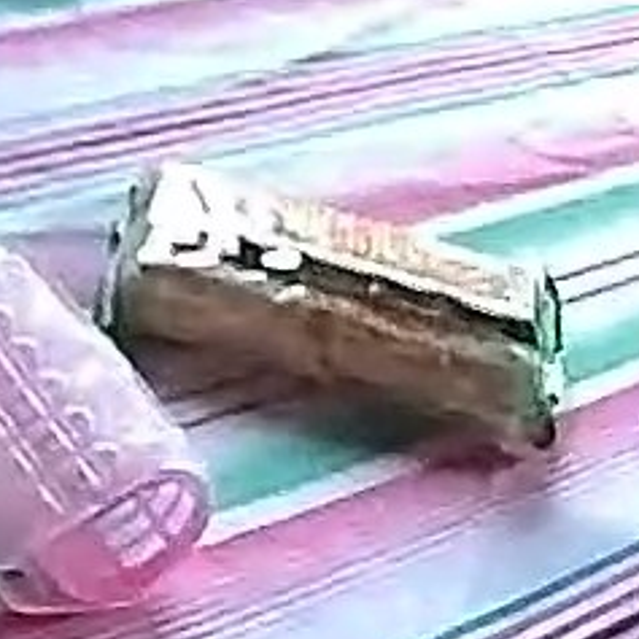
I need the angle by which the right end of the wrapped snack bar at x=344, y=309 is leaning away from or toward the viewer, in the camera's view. 4° away from the viewer
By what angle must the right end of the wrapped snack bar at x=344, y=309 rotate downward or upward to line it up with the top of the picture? Turn it 19° upward
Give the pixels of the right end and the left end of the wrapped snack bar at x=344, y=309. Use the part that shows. x=570, y=391 and x=114, y=234
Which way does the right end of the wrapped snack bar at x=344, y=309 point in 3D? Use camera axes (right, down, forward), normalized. (0.95, 0.31, 0.05)
